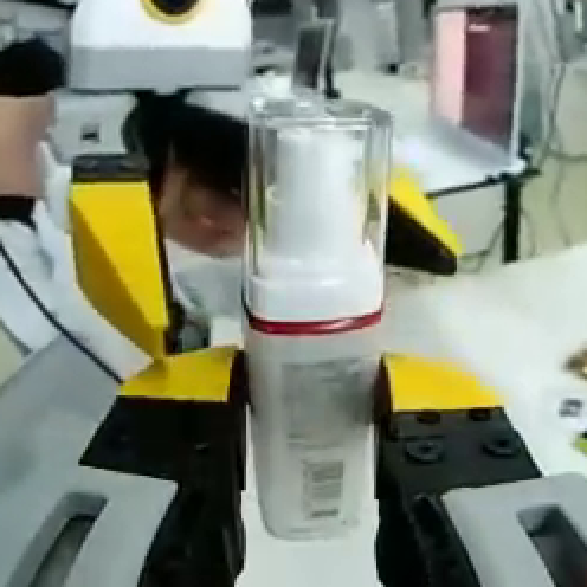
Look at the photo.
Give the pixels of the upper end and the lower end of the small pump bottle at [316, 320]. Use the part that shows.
[319, 98] and [312, 538]

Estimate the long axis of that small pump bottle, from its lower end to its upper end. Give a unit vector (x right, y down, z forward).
[0.01, -0.93, -0.37]

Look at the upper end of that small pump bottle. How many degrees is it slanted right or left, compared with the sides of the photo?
Right by 1°

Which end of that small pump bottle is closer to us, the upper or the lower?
Upper

